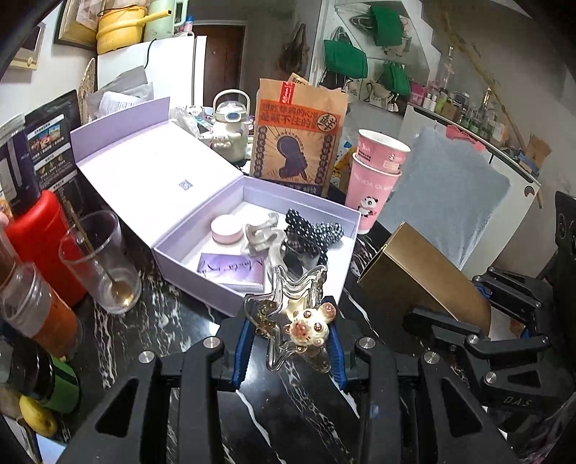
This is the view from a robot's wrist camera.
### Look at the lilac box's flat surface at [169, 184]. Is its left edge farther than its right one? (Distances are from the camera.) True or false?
false

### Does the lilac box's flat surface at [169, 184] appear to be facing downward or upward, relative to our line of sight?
upward

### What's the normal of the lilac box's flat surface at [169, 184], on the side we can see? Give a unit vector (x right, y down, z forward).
(0.50, -0.54, -0.68)

